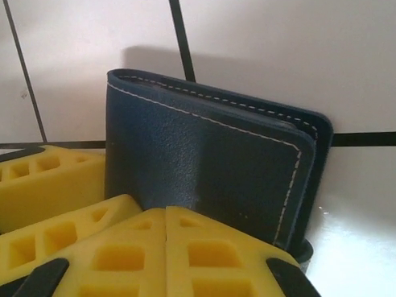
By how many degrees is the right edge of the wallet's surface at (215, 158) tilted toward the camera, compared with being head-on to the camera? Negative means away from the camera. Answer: 28
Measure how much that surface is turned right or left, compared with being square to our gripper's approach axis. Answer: 36 deg left
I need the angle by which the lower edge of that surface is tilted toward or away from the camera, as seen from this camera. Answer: 20 deg away
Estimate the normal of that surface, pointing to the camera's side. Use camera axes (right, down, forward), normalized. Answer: [-0.48, 0.28, -0.83]
